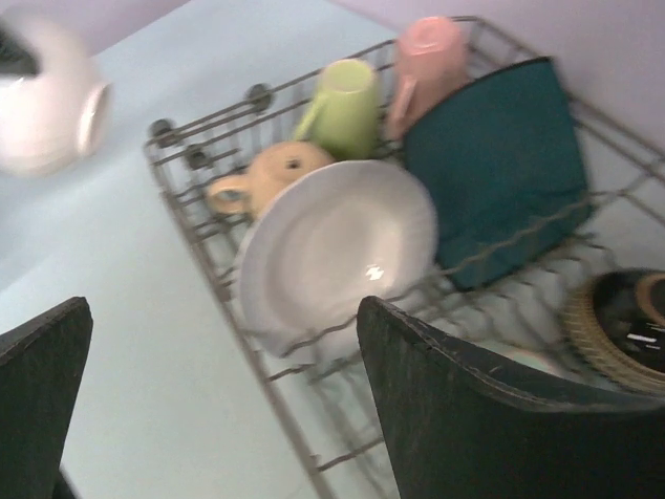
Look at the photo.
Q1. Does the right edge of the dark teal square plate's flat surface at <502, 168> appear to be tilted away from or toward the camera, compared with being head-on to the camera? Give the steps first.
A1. Normal (right, down, forward): (0.32, 0.20, -0.93)
Result: away from the camera

